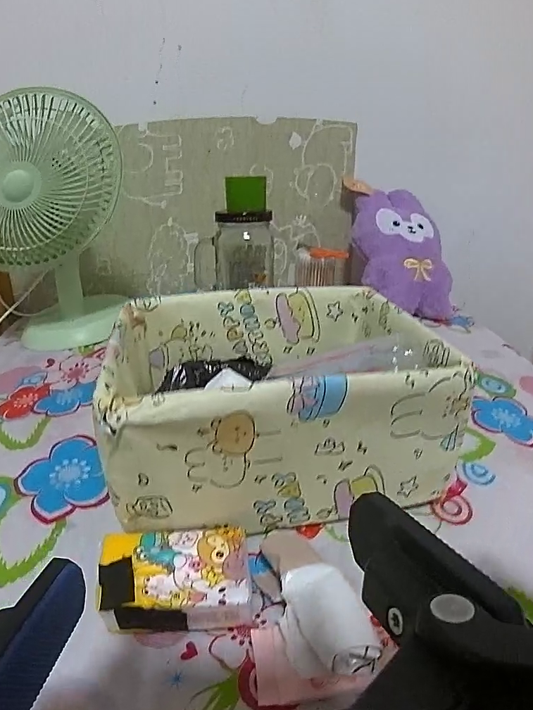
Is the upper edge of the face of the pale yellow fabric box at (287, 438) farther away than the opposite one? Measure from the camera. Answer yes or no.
no
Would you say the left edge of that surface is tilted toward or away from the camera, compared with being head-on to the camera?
toward the camera
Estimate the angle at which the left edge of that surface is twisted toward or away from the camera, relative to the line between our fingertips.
13 degrees toward the camera
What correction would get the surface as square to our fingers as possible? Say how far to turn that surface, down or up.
turn it 21 degrees up
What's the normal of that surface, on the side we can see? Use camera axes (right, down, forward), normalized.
[0.24, 0.42, -0.87]
